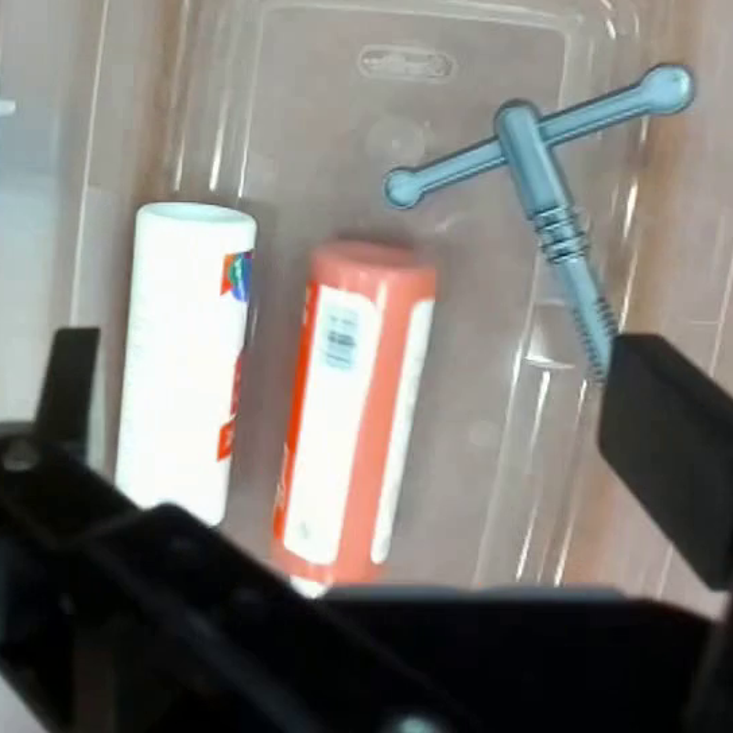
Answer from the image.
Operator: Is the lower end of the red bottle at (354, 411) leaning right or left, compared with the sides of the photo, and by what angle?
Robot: left by 11°
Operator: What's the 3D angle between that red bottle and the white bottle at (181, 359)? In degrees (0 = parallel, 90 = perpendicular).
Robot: 3°
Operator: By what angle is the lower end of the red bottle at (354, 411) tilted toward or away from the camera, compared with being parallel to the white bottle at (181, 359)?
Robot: away by 1°
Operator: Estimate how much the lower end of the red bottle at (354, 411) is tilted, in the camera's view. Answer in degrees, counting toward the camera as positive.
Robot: -20
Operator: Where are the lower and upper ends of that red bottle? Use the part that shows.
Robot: (322, 583) and (385, 245)
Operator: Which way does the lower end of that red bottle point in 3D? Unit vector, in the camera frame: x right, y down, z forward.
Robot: x=-0.18, y=0.94, z=0.28
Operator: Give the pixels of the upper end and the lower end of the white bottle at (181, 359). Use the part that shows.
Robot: (195, 202) and (165, 520)
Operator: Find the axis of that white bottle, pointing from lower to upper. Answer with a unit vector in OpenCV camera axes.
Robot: x=0.13, y=-0.96, z=-0.26
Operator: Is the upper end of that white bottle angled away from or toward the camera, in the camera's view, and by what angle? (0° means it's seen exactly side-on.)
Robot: toward by 16°
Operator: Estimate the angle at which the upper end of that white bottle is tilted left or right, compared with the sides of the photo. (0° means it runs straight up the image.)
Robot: right by 5°
